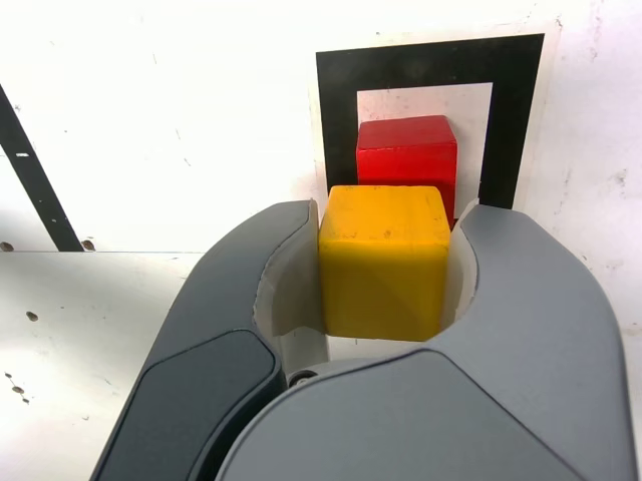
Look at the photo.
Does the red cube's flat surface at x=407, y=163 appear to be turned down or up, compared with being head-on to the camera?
Down
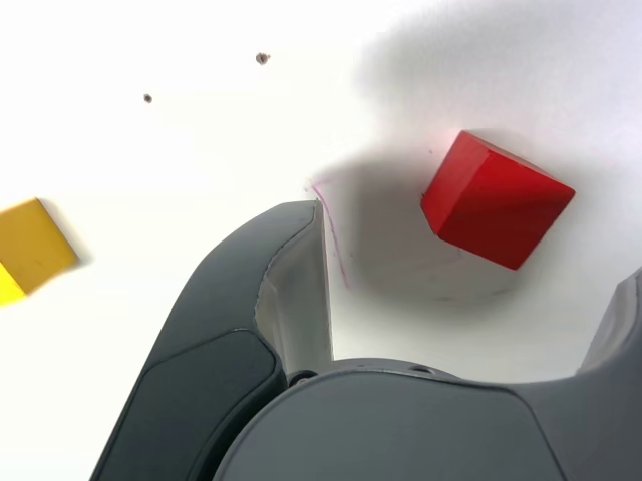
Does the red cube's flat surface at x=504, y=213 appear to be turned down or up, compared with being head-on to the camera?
Down
